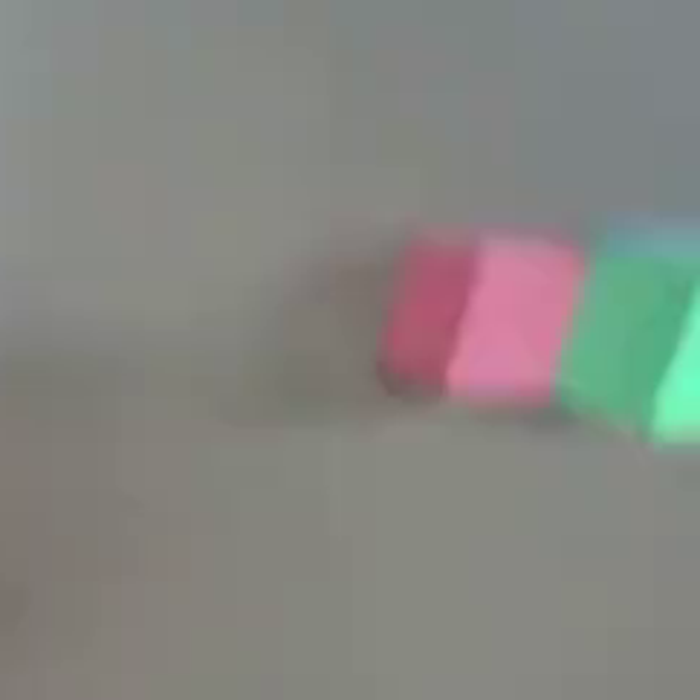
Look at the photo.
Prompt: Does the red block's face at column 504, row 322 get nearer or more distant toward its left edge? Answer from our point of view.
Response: Nearer.

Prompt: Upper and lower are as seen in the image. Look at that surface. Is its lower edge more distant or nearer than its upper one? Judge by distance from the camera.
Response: More distant.

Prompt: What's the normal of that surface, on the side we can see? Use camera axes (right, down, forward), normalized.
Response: (0.44, 0.22, -0.87)

